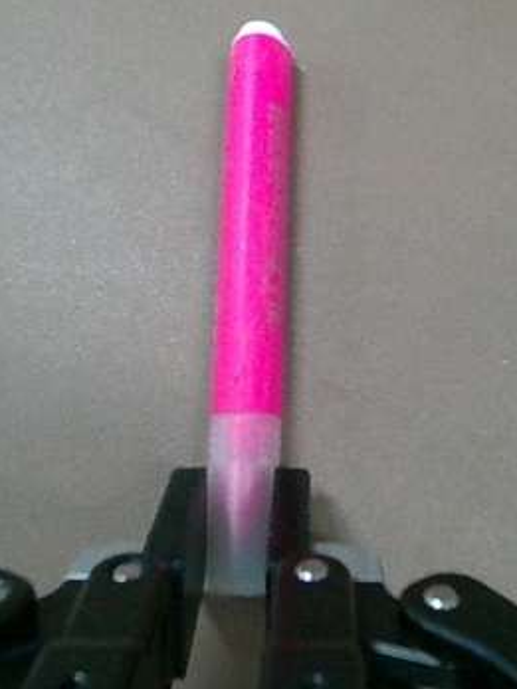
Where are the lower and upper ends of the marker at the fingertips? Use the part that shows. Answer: (237, 595) and (261, 22)
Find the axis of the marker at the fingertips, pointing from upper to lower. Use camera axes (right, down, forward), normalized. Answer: [-0.04, 0.98, -0.17]
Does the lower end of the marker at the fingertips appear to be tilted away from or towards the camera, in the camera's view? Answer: towards
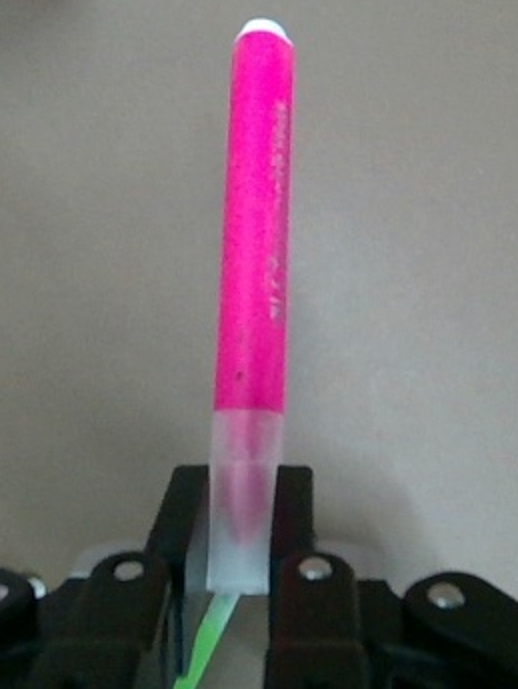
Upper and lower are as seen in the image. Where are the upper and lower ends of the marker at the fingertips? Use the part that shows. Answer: (261, 20) and (239, 593)
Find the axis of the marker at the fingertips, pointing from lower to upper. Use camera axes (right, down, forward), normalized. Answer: [0.03, -1.00, 0.04]
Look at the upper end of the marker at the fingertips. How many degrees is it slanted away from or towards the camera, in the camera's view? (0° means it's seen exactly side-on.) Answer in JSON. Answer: {"direction": "away", "degrees": 6}
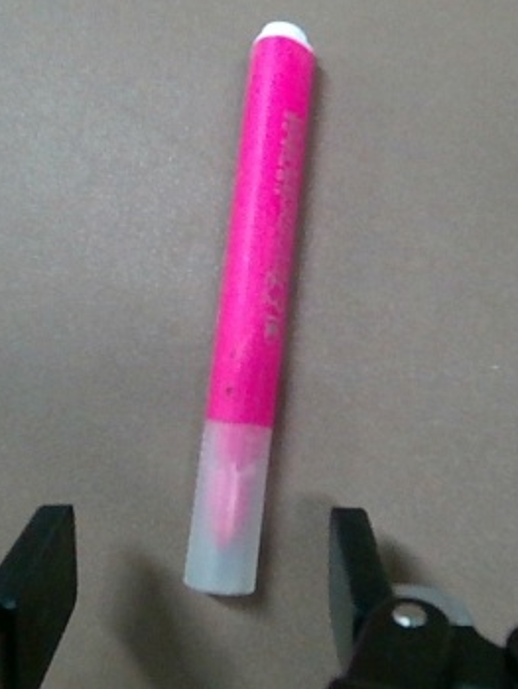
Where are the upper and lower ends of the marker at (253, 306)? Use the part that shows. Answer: (291, 22) and (214, 594)
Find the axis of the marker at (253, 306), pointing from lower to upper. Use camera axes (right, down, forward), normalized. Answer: [0.13, -0.98, 0.12]
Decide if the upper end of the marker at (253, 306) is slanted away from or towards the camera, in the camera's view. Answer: away
